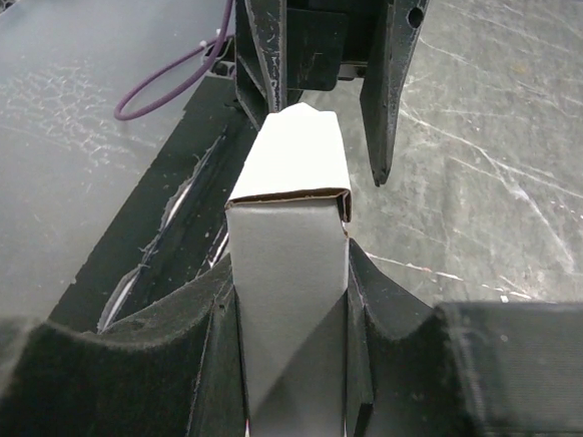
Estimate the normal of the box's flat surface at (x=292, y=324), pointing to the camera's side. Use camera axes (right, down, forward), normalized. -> x=-0.07, y=0.36, z=-0.93
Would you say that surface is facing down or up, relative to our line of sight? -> down
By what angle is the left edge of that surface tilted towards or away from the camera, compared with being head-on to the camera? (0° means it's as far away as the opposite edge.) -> 4° away
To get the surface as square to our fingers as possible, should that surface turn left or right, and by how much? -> 0°
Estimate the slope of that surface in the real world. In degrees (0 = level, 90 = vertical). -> 54°
